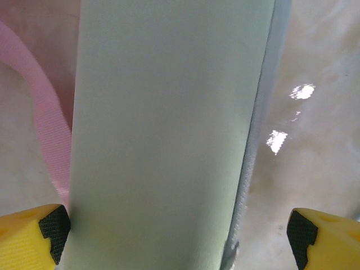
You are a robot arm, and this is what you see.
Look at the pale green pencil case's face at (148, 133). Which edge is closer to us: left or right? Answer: the right edge
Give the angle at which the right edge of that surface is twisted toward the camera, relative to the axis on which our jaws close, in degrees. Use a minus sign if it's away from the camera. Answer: 5
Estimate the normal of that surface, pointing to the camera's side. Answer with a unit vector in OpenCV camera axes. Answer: x=-0.07, y=0.13, z=-0.99
